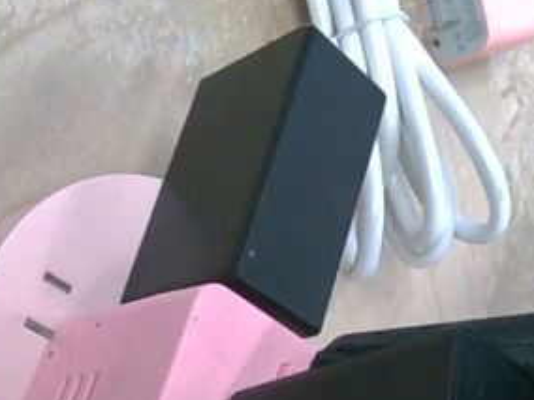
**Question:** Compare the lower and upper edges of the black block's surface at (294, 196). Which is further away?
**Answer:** The upper edge

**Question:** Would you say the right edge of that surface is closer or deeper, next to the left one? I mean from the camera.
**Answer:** Deeper

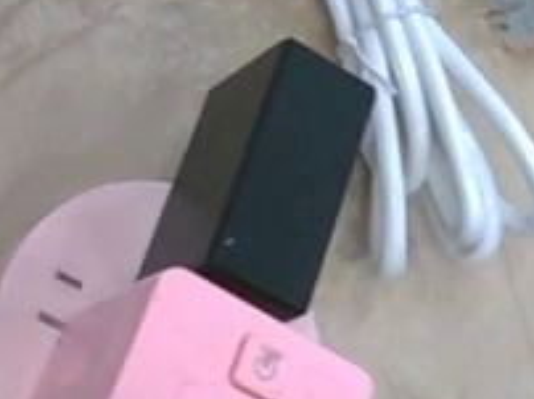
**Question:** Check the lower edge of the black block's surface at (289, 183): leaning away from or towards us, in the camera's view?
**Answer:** Towards us

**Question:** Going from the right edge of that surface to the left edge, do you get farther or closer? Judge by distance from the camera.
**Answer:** Closer

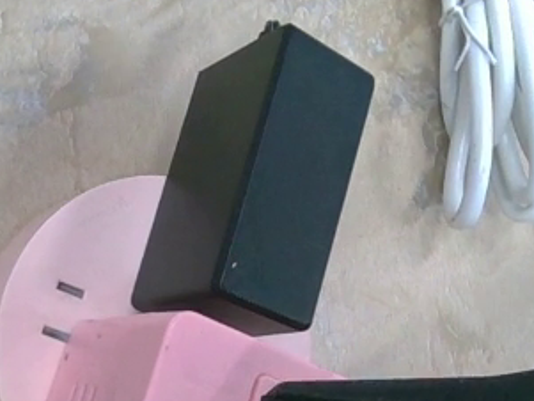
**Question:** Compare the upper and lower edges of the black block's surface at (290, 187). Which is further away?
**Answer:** The upper edge

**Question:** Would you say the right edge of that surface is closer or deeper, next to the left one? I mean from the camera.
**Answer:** Deeper

